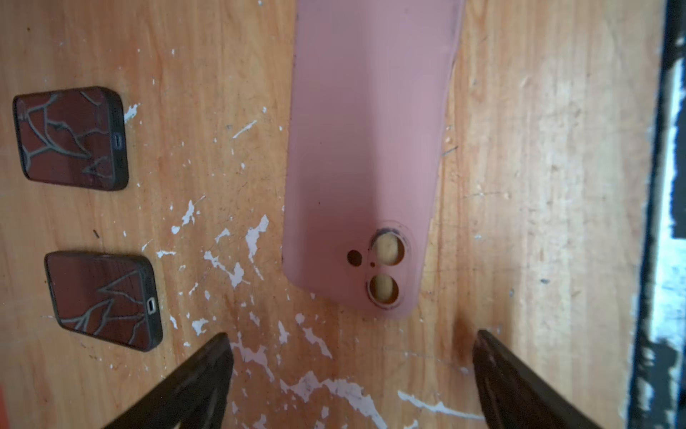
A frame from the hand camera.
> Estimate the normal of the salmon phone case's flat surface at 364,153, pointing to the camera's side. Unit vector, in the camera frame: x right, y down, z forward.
[-0.38, 0.15, -0.91]
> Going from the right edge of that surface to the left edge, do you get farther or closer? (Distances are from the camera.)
Farther.
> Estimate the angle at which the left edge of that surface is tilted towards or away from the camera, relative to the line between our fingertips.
22 degrees away from the camera.
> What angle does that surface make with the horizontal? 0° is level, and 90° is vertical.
1 degree.
